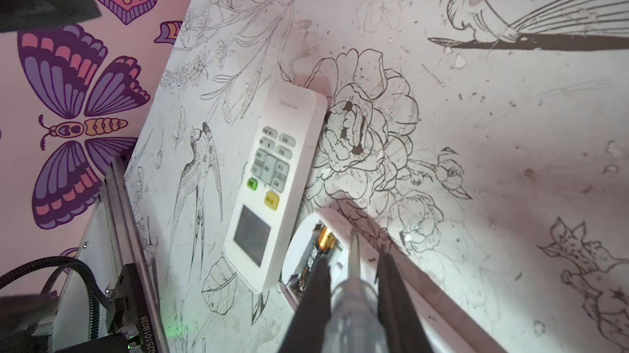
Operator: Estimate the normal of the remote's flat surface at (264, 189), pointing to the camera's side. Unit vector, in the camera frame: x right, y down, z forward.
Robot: (-0.69, -0.03, -0.72)
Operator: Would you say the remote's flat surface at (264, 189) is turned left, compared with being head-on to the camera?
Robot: yep
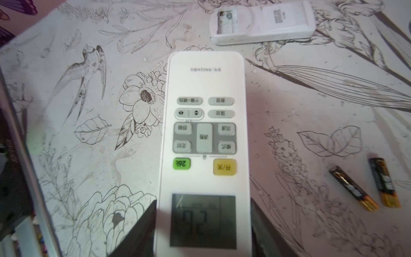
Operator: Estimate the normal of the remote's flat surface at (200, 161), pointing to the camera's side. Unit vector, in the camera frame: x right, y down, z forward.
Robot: (-0.01, -0.23, -0.97)
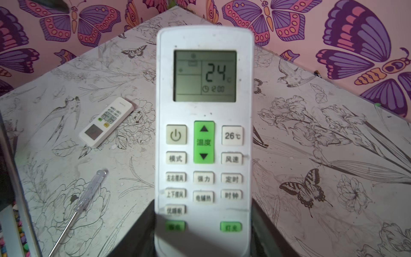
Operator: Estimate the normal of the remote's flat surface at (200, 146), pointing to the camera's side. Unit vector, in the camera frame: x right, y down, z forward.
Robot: (0.01, 0.02, -1.00)
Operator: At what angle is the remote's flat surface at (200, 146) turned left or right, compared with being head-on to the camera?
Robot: 1° left
